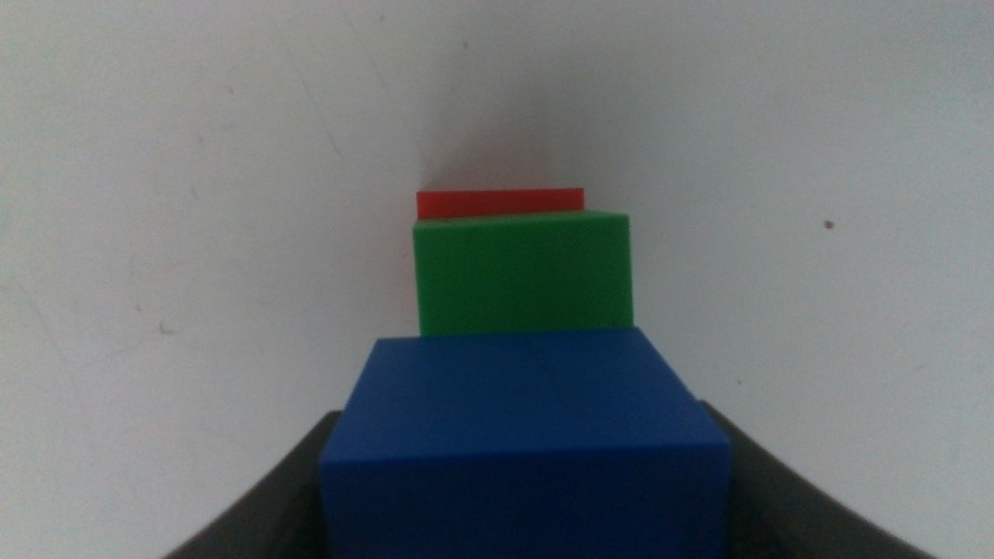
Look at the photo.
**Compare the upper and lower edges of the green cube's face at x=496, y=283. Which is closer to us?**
upper

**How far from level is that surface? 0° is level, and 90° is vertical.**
4°

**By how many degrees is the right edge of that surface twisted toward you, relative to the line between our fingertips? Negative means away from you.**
-8

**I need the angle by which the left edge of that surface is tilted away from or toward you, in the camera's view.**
toward by 7°

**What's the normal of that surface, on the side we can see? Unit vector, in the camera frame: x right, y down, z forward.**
(0.13, 0.17, -0.98)

